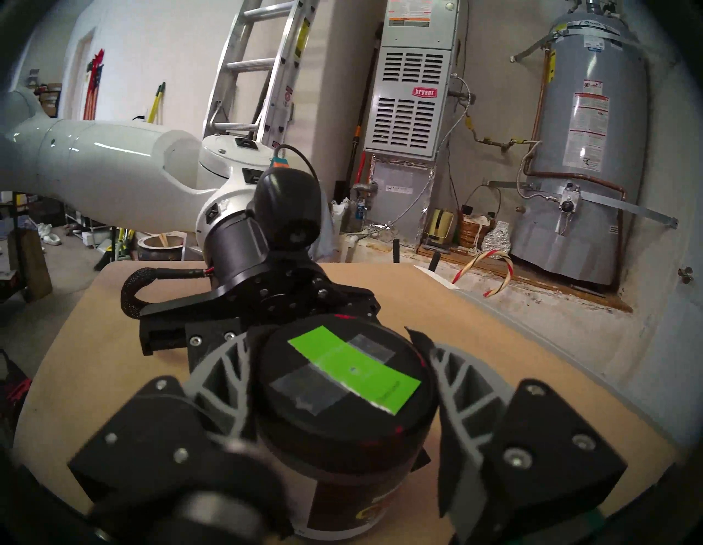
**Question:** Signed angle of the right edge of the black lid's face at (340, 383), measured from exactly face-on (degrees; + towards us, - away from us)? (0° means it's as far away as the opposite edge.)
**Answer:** -6

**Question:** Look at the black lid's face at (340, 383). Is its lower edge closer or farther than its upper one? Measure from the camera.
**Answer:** Closer

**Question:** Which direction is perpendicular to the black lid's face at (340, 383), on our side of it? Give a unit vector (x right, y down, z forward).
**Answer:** x=0.10, y=-0.92, z=-0.39

